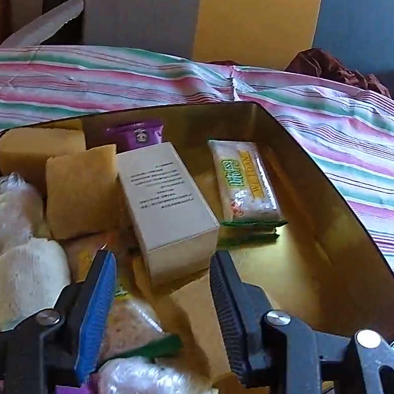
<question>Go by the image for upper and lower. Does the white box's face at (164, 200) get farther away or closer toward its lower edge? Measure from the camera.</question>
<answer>Closer</answer>
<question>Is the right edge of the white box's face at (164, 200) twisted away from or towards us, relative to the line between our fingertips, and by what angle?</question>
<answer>1 degree towards</answer>
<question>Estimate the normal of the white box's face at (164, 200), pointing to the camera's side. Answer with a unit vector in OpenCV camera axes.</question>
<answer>x=0.07, y=-0.67, z=-0.74</answer>
